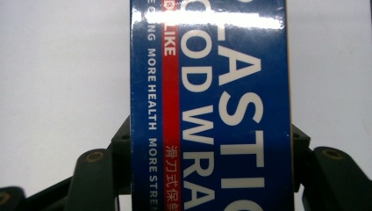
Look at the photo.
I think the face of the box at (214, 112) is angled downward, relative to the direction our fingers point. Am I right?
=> No.
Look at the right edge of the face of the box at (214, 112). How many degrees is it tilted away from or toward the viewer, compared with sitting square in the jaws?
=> 0 degrees.
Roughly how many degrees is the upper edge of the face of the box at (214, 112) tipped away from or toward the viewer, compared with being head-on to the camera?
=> 0 degrees.
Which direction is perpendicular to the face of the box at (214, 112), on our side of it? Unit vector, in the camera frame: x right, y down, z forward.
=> (0.02, -0.04, -1.00)
